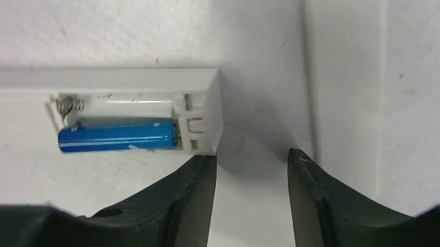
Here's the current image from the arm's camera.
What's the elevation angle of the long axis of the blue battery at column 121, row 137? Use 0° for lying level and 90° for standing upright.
7 degrees
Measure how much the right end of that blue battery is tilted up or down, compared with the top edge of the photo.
4 degrees up
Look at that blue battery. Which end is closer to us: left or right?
the right end
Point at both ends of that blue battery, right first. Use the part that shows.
column 176, row 133 and column 58, row 141
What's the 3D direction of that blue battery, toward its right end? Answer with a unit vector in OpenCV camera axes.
(0.99, -0.07, -0.09)
